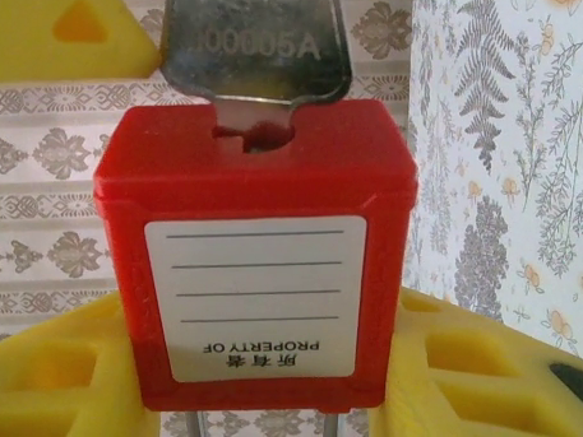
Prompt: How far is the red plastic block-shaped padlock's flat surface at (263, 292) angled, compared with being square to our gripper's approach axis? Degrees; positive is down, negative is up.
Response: 2

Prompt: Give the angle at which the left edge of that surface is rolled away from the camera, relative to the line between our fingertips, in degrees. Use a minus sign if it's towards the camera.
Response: -1

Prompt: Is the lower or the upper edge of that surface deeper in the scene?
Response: Lower.

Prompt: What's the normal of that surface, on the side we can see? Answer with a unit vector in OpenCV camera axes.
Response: (0.08, 0.61, -0.78)

